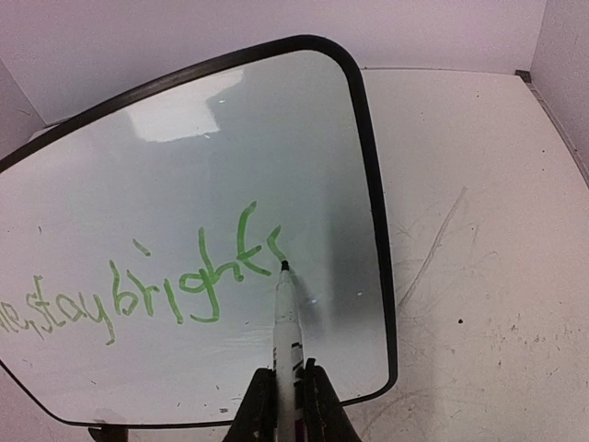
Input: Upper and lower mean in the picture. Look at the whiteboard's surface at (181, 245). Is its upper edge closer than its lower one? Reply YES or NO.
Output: YES
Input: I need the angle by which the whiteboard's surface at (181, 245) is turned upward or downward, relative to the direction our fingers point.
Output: 2 degrees up
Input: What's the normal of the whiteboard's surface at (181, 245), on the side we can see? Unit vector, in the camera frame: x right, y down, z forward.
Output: [0.05, 0.40, -0.92]
